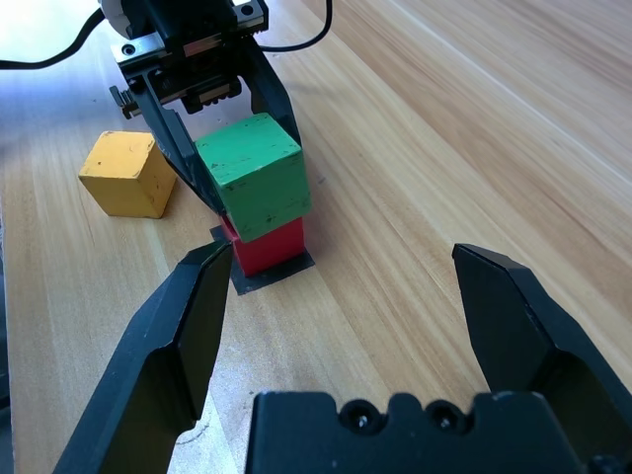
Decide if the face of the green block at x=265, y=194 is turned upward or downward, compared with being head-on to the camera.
Down
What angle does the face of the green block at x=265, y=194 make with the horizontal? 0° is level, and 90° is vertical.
84°
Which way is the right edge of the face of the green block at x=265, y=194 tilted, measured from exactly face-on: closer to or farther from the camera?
Farther
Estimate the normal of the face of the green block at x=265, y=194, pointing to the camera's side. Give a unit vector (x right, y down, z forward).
[0.49, 0.65, -0.58]
